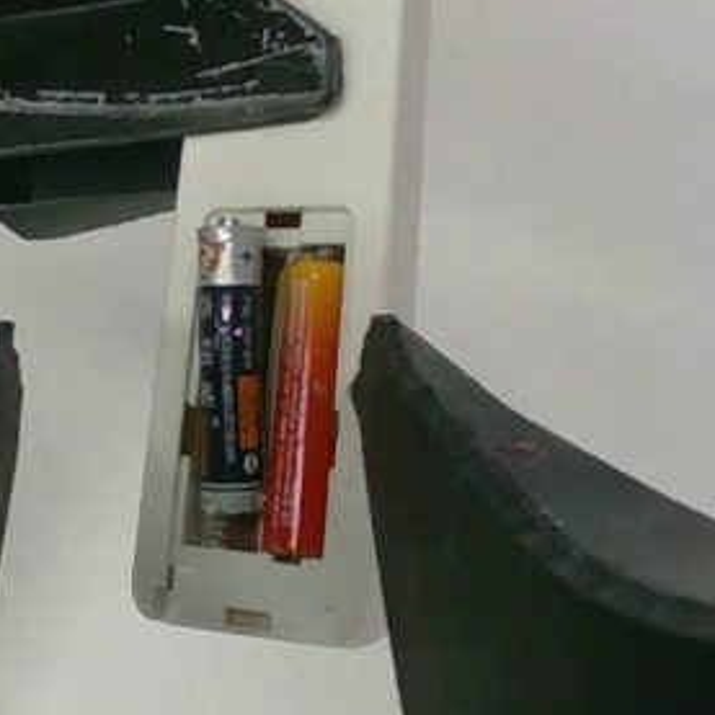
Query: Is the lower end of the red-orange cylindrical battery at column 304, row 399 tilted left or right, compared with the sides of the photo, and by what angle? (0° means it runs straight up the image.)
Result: 3° left.
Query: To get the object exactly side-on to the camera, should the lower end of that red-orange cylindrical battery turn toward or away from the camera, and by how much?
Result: Turn it 4° away from the camera.
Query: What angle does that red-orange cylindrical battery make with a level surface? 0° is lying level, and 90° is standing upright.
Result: 15°.
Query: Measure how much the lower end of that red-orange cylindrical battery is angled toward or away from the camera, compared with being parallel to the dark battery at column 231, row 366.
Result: 1° toward.
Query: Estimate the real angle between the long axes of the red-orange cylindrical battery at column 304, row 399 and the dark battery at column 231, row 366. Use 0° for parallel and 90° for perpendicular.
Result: 4°.
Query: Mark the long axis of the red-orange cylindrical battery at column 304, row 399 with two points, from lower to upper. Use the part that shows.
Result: column 295, row 557 and column 312, row 246
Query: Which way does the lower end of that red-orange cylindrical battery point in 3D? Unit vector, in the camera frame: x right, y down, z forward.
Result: (-0.05, 0.99, -0.11)
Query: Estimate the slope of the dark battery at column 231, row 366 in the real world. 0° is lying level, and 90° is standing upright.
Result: 18°.
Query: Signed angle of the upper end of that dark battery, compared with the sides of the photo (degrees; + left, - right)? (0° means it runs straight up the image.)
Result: 0
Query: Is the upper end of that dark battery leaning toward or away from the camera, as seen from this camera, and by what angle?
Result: 4° away.
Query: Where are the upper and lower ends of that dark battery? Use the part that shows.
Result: column 230, row 223 and column 232, row 515
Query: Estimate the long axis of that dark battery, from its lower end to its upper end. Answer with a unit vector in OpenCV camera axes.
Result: (-0.02, -1.00, 0.08)
